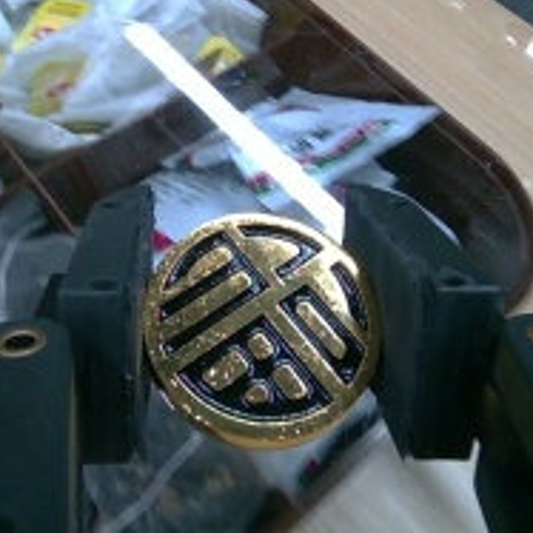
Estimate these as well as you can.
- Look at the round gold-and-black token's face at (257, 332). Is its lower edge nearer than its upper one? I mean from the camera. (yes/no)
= Yes
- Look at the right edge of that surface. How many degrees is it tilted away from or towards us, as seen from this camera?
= Away by 3 deg
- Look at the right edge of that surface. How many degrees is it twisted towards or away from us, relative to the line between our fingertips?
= Towards by 3 deg
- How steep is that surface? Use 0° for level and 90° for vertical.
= 7 deg
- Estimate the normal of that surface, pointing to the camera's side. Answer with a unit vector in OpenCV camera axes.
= [0.05, -0.44, -0.90]
